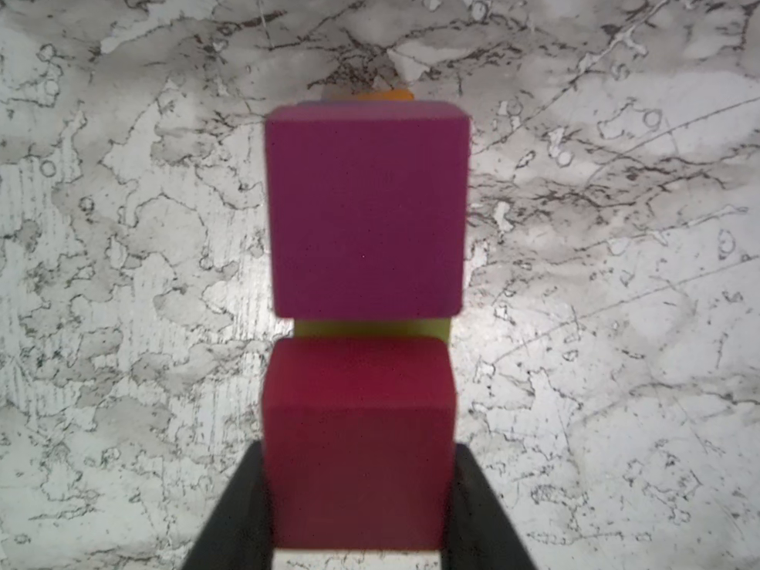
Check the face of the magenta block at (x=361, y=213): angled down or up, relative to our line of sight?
down
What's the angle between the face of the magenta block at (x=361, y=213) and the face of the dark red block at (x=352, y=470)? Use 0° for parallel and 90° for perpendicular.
6 degrees
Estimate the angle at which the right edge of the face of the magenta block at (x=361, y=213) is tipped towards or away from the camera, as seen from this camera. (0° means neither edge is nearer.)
away by 1 degree
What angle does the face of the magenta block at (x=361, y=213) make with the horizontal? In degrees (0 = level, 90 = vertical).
2 degrees
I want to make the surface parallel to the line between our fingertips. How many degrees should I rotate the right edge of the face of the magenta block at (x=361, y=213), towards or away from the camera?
turn it away from the camera by 1 degree
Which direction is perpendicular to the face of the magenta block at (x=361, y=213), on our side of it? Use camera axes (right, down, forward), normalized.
(0.05, 0.42, -0.90)
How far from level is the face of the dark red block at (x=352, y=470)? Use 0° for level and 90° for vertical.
4 degrees
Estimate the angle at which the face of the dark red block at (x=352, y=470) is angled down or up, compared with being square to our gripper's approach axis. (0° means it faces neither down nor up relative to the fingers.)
up by 8 degrees
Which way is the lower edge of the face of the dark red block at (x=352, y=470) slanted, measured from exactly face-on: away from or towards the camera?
away
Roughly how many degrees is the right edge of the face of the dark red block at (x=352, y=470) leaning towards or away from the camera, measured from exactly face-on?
towards by 4 degrees
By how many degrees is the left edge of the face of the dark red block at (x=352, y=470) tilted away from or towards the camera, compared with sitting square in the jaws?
away by 3 degrees
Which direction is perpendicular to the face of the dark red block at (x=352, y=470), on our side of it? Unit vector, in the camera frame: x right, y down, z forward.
(0.00, 0.50, -0.87)
